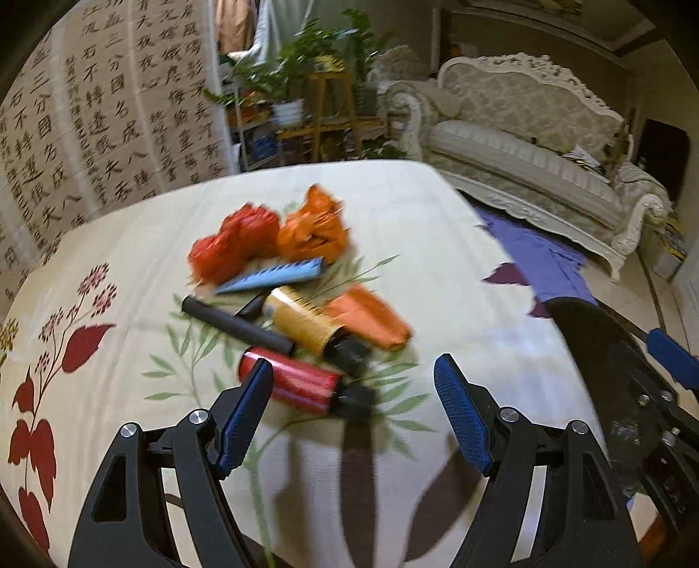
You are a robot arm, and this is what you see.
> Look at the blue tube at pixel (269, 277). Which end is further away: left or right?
Left.
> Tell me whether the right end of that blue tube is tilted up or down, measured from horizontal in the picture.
Up.
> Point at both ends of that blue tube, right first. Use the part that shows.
(323, 267) and (215, 289)
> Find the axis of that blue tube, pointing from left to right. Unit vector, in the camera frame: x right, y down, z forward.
[0.95, -0.16, -0.26]
